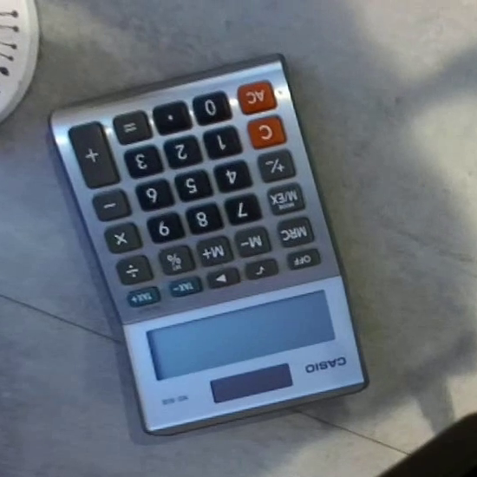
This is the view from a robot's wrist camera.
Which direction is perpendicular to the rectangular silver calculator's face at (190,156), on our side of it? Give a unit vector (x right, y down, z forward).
(-0.36, 0.04, -0.93)
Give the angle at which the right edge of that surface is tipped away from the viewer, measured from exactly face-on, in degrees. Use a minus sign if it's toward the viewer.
-25
